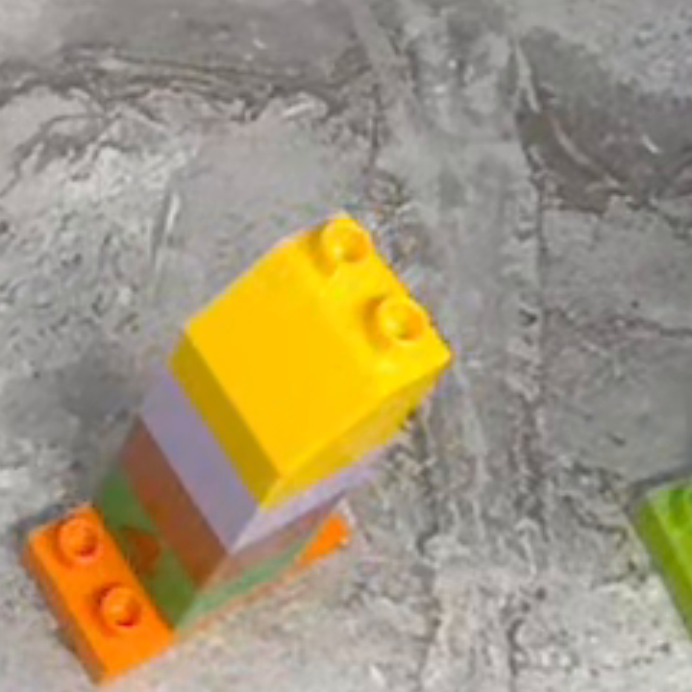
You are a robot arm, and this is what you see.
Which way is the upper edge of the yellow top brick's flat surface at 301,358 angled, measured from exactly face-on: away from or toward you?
Away
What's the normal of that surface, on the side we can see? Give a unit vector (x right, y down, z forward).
x=-0.16, y=-0.15, z=-0.98
